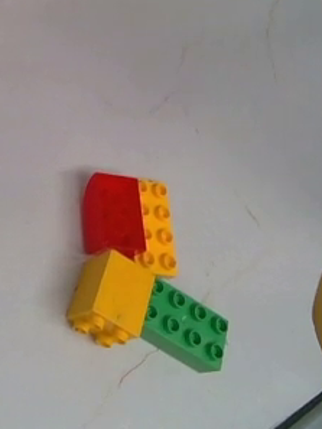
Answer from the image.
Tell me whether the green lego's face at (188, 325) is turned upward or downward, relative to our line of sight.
Up.
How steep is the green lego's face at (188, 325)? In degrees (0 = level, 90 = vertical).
2 deg.
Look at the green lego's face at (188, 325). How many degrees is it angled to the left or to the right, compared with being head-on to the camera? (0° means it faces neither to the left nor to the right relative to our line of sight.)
Right by 39 deg.
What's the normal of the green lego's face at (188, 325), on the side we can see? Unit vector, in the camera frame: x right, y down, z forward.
x=0.59, y=-0.27, z=-0.76
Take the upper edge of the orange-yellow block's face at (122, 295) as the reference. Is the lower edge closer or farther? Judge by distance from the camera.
Closer.
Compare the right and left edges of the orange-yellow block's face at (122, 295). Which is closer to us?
Left.
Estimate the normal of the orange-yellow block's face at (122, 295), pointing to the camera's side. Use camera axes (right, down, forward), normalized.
x=0.56, y=-0.30, z=-0.77
